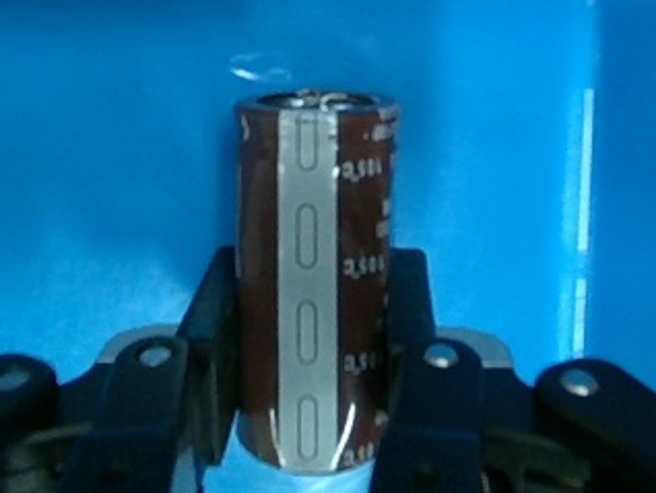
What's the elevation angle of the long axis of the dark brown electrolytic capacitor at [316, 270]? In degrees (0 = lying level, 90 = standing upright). 5 degrees
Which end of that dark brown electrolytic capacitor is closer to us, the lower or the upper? upper
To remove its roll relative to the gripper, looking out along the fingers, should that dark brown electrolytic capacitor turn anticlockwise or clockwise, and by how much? turn it anticlockwise by 2 degrees
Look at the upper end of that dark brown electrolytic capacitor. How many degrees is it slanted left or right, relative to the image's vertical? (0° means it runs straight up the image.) right by 1 degree
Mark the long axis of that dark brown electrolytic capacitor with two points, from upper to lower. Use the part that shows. [317, 91] and [314, 473]
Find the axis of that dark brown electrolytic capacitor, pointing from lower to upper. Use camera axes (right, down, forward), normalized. x=0.01, y=-0.95, z=-0.30
